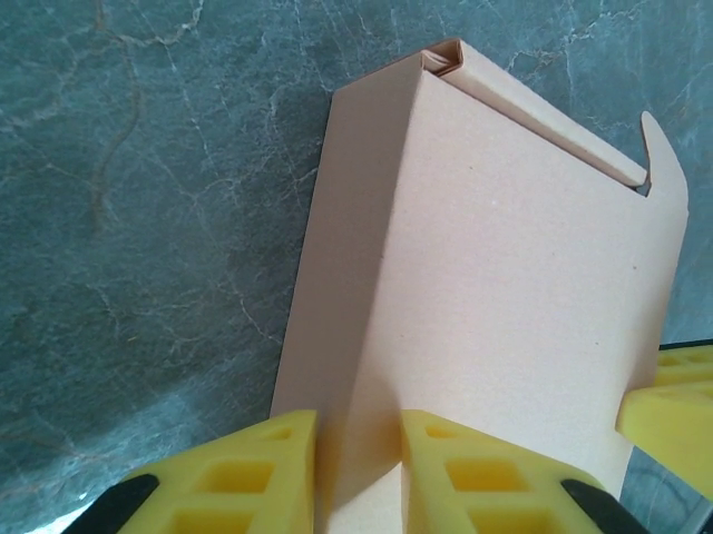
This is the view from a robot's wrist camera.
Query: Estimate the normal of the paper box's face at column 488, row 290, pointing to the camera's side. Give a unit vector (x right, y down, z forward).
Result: [0.55, 0.14, -0.82]
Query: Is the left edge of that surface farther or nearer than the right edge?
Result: nearer
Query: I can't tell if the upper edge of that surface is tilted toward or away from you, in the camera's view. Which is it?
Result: toward me
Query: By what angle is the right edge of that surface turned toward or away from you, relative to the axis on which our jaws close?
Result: 34° away from me
